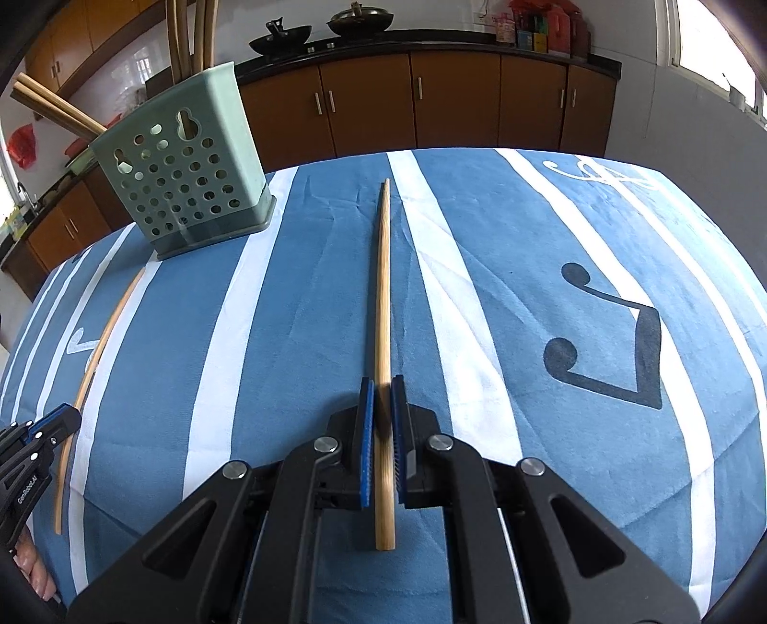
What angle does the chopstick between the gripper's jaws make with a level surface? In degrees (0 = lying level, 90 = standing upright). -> 1 degree
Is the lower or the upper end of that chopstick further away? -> The upper end
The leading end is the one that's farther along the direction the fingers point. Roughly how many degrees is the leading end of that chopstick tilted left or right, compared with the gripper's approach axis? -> 0 degrees
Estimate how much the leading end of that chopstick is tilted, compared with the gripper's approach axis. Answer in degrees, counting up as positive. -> 35
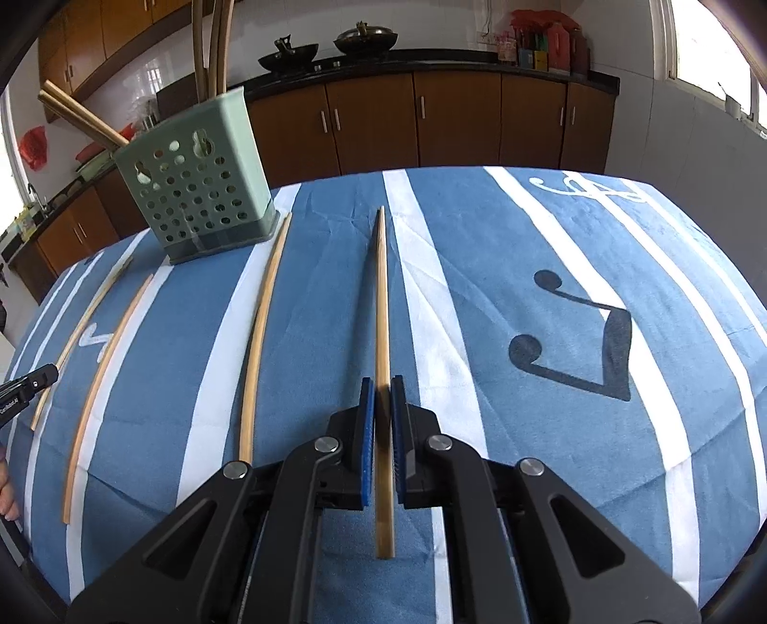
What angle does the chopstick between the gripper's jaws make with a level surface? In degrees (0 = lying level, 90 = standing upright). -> 3 degrees
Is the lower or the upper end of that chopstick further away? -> The upper end
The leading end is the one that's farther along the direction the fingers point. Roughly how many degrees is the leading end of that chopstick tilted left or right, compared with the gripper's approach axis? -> 1 degree left
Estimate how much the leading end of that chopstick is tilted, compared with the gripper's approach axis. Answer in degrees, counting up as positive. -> 29
